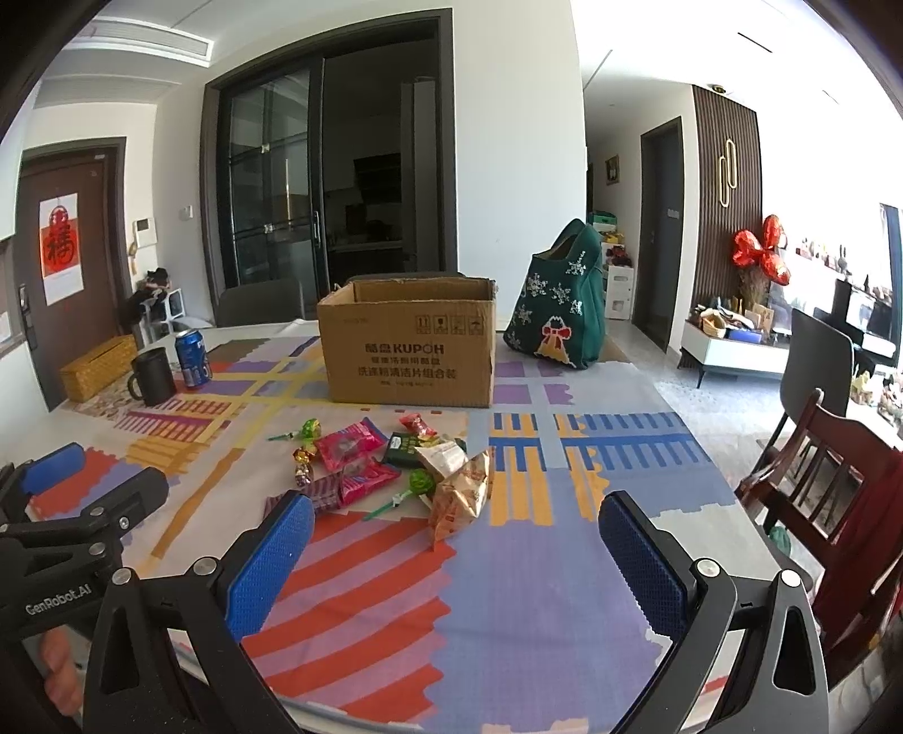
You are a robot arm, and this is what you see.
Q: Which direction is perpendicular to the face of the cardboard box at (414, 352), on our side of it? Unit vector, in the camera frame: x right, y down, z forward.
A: x=-0.11, y=0.44, z=-0.89
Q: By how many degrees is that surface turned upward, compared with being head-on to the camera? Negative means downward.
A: -25
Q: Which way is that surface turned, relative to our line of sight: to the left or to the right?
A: to the left
